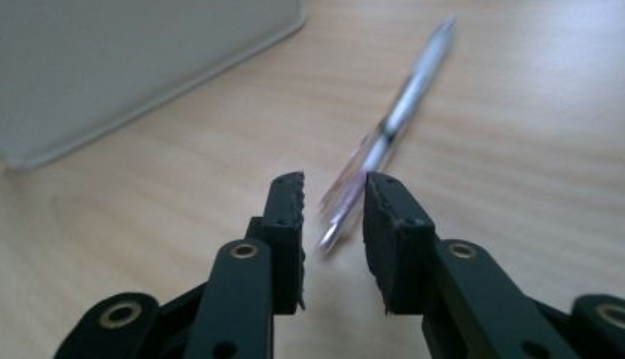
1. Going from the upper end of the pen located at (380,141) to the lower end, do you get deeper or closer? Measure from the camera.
Closer.
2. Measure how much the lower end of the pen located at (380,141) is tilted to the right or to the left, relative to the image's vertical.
Left by 32 deg.
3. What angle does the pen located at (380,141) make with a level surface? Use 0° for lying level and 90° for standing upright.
0 deg.
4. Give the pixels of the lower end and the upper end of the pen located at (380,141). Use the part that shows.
(314,246) and (457,18)
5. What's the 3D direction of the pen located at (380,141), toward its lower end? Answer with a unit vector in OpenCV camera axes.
x=-0.53, y=0.76, z=-0.37
